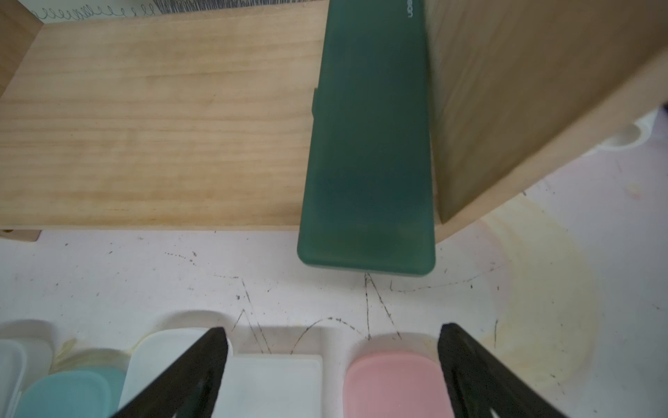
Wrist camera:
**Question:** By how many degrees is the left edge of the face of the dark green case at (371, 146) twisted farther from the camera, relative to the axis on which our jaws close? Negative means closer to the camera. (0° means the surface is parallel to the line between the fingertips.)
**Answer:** 6

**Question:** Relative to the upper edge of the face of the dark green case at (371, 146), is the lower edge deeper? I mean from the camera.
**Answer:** No

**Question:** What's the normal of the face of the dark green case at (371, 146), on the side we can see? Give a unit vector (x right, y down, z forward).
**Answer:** [-0.10, -0.31, -0.95]

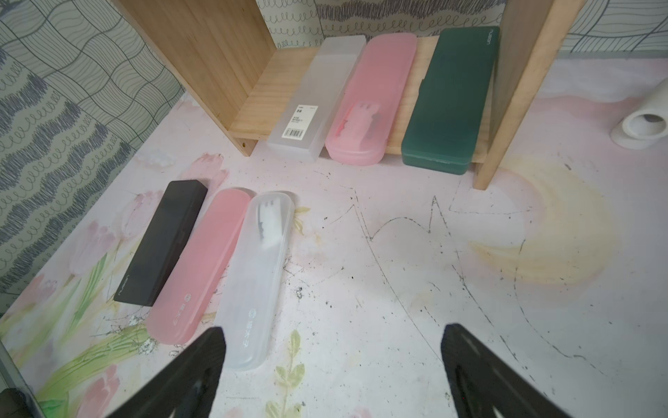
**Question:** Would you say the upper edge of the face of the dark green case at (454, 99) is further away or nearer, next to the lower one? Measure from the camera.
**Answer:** Further away

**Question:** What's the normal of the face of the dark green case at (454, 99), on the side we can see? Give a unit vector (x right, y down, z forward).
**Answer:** [-0.28, -0.44, -0.85]

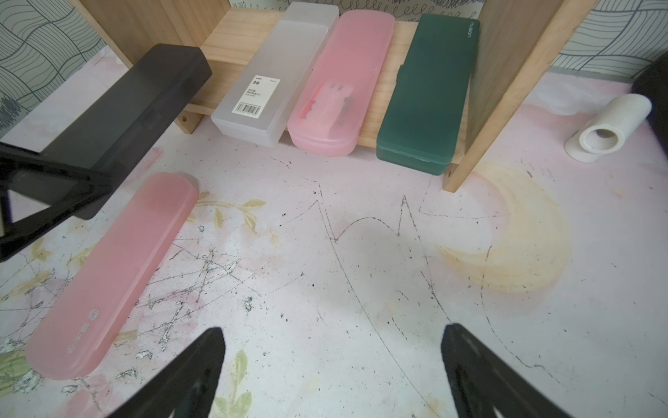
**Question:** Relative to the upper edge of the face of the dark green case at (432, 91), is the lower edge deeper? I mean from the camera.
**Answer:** No

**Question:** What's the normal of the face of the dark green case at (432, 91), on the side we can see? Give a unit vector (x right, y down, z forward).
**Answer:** [-0.11, -0.42, -0.90]

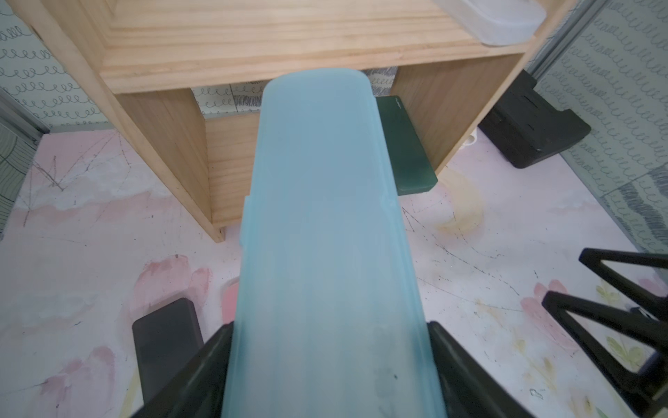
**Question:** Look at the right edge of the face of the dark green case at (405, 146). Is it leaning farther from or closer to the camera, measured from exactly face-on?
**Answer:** Farther

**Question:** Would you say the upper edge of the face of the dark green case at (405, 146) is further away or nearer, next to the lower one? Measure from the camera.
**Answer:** Further away

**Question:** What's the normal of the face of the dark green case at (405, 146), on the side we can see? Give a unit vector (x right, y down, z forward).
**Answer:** [0.09, -0.44, -0.89]

